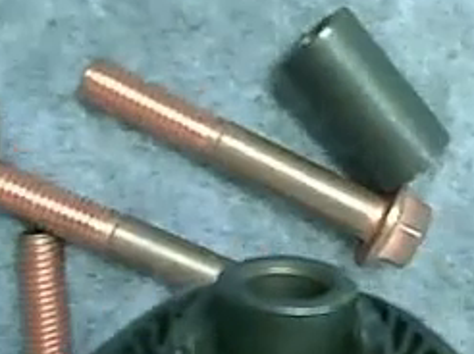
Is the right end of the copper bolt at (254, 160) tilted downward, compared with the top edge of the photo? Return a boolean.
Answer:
True
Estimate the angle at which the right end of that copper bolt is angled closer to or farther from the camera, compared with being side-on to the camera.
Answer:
2° closer.
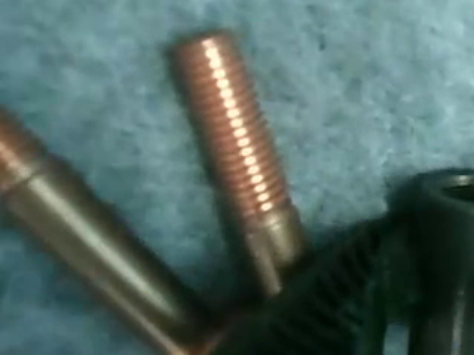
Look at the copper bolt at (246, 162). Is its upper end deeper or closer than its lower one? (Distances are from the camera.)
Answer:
Closer.
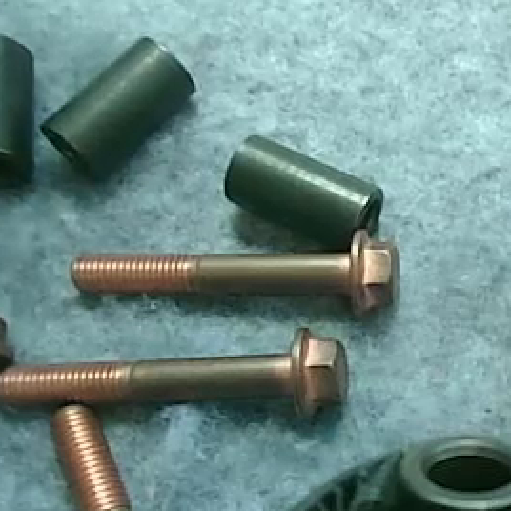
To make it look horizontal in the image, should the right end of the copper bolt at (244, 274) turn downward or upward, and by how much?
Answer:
0°.
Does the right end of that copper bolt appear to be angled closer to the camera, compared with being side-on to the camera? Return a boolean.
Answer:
True
